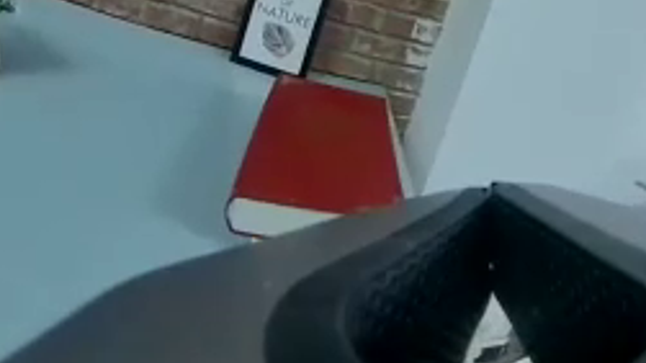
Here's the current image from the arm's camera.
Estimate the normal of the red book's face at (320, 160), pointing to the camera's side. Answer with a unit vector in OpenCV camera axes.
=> x=0.19, y=-0.74, z=-0.64
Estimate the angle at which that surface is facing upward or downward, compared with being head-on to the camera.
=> upward by 52 degrees
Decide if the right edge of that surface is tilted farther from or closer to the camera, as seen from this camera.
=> farther from the camera
